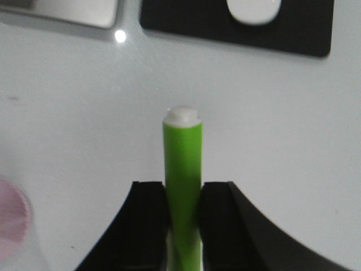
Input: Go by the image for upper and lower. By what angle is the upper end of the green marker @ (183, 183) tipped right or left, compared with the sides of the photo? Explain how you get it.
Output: Ends: upper (182, 106); lower (184, 270)
Result: 0°
